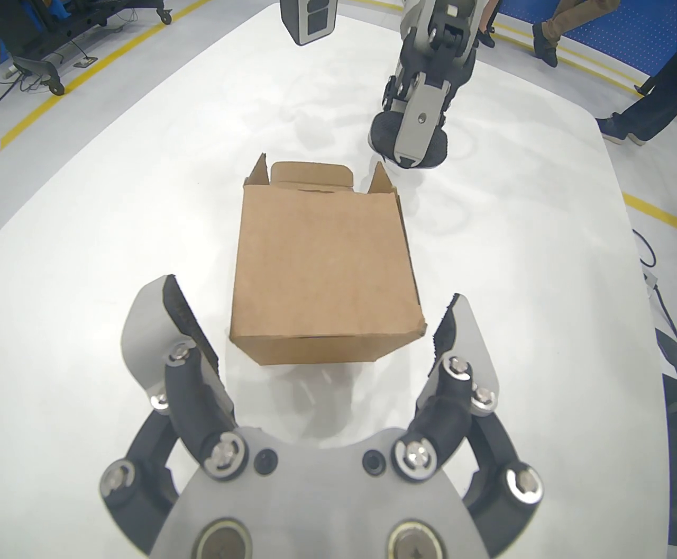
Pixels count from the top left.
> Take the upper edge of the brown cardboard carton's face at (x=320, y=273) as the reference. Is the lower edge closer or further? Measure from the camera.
Closer
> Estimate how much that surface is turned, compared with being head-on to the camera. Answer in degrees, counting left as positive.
-6
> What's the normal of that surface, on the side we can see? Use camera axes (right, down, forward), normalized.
x=0.16, y=-0.45, z=-0.88
